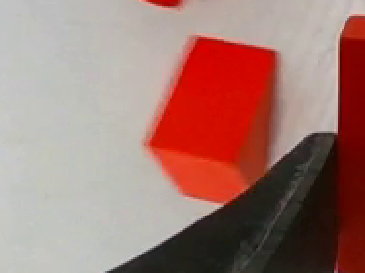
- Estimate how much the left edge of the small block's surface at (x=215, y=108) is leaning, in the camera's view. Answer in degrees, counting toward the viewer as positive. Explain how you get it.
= Normal (right, down, forward): x=-0.27, y=-0.41, z=-0.87
Result: -15
